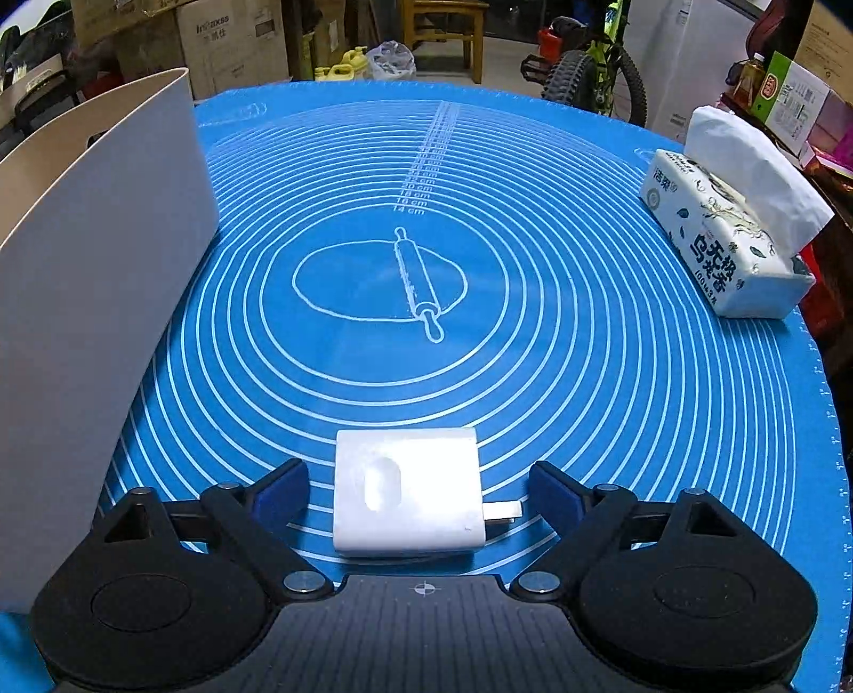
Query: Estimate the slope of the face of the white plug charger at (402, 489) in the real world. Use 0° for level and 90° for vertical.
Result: 3 degrees.
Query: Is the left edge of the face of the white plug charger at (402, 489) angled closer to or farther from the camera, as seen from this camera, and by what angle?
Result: 5 degrees farther from the camera.
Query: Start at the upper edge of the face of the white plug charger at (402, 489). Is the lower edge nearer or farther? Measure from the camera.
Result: Nearer.
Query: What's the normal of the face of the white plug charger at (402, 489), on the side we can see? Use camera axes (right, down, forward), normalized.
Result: x=-0.03, y=-0.57, z=-0.82
